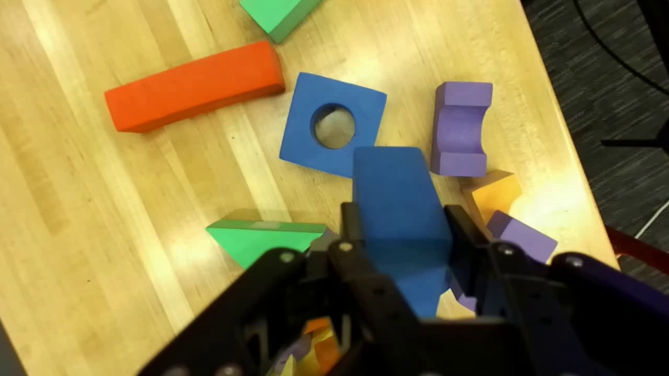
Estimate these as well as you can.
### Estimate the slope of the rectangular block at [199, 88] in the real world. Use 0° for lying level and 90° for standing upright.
1 degree.

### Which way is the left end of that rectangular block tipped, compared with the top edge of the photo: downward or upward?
Down.

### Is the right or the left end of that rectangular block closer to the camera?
Right.

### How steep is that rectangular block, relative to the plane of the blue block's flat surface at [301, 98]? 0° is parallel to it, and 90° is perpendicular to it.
1 degree.

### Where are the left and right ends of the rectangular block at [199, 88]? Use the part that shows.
[110, 117] and [279, 61]

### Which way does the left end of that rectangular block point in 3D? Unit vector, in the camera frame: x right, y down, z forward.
(-0.95, 0.27, 0.12)

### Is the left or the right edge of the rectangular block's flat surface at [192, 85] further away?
Left.

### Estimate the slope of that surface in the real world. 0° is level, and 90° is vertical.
0 degrees.

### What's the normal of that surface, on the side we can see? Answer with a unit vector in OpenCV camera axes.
(-0.08, 0.11, -0.99)

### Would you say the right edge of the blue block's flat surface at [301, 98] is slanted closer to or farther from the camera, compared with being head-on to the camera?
Closer.

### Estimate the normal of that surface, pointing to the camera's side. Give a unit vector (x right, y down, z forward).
(-0.07, 0.12, -0.99)

